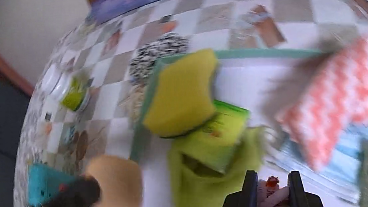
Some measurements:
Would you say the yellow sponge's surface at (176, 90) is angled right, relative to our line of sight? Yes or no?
No.
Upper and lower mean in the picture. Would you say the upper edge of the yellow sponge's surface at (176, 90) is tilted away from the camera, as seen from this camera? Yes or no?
Yes.
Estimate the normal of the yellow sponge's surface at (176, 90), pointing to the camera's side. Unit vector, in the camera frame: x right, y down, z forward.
(-0.54, -0.57, -0.61)
